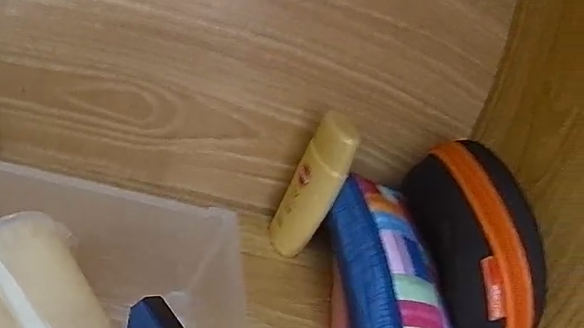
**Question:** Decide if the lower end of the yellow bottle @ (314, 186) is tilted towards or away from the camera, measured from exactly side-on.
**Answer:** Away.

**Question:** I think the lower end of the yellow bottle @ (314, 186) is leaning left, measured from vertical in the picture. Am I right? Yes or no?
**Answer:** Yes.

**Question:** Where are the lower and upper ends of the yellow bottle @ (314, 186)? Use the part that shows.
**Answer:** (277, 253) and (345, 116)

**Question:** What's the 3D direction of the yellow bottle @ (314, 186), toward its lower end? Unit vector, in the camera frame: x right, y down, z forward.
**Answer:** [-0.40, 0.81, 0.43]

